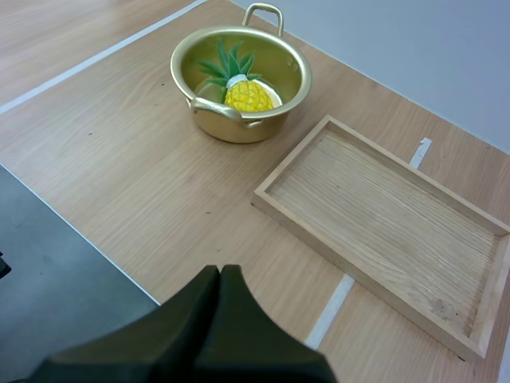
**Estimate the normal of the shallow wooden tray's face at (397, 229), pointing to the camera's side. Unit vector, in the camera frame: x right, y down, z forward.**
(0.11, -0.51, -0.85)

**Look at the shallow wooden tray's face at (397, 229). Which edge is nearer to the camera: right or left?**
The left edge.

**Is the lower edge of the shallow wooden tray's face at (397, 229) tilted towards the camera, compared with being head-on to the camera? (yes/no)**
Yes.

